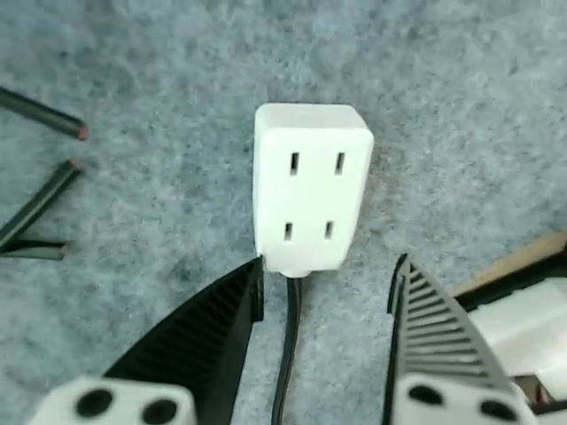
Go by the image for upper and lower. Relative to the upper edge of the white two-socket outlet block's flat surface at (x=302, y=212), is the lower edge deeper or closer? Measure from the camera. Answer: Deeper.
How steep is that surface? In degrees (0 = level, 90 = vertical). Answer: 5 degrees.
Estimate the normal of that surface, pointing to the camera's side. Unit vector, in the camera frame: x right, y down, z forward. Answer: (0.07, 0.59, -0.80)
